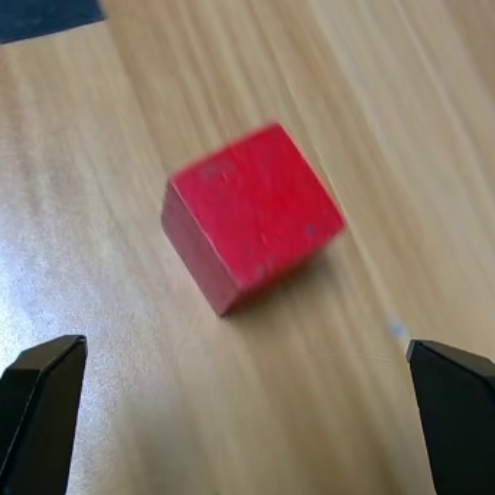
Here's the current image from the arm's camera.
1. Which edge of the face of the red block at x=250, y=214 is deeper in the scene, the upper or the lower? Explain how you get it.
Normal (right, down, forward): x=0.18, y=-0.33, z=-0.93
Result: The upper edge.
